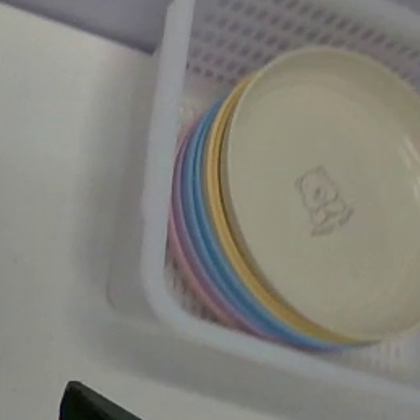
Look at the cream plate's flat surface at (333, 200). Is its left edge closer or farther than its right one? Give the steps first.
Normal (right, down, forward): x=0.61, y=-0.25, z=-0.75
Result: closer
